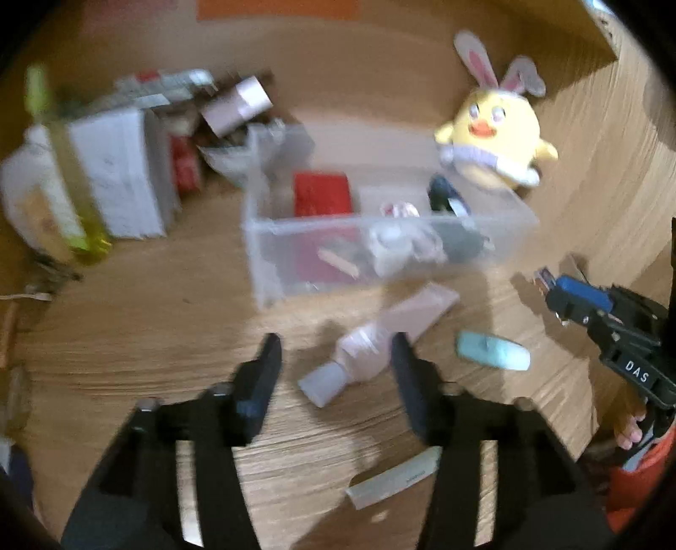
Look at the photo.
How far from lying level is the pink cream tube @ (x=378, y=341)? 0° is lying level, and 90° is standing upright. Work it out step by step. Ends: right (x=448, y=282); left (x=305, y=394)
Axis, left to right (right, down, forward): [0.77, -0.42, 0.49]
Up: [0.12, -0.64, -0.76]
Result: 1 deg
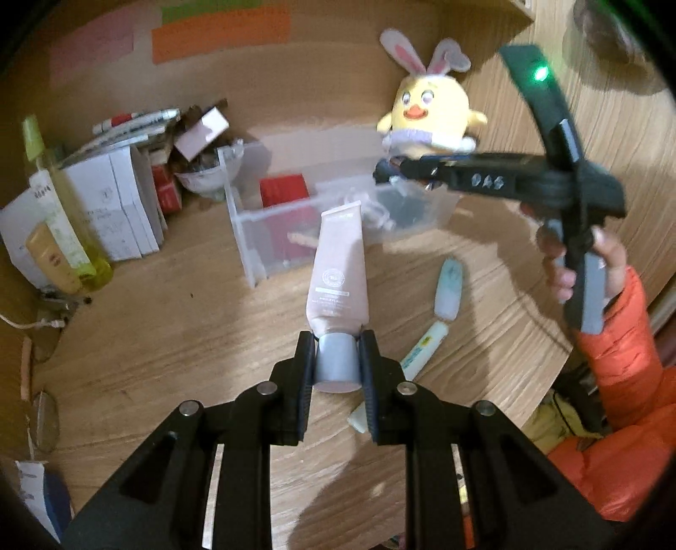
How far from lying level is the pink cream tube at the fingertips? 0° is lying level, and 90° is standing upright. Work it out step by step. Ends: lower (x=335, y=392); upper (x=341, y=201)
Axis, upper to lower (right, down, forward): [-0.02, 0.67, -0.75]
Up: [0.05, -0.66, -0.75]
Result: 6 deg
